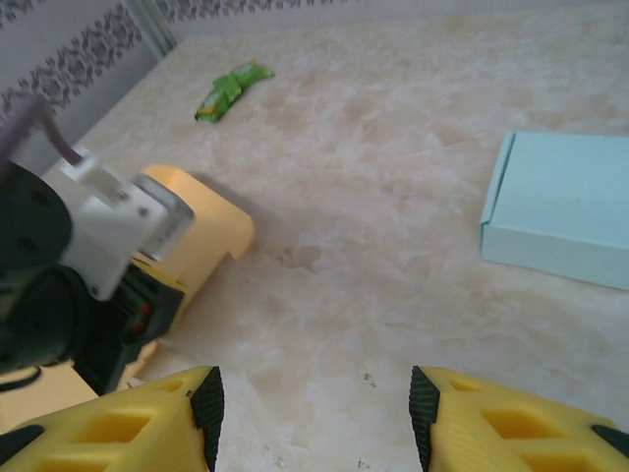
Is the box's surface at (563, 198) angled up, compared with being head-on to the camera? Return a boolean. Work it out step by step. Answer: Normal (right, down, forward): (-0.31, -0.59, -0.74)
Result: true
